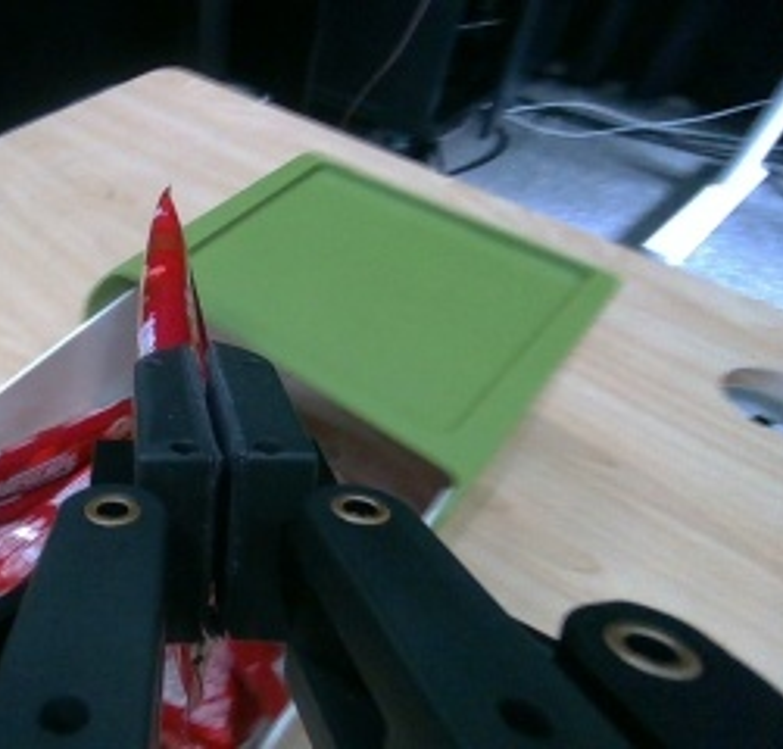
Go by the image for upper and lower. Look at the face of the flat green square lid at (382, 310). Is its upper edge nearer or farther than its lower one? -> Farther
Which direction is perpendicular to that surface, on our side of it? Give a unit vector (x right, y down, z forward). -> x=0.23, y=-0.70, z=-0.67
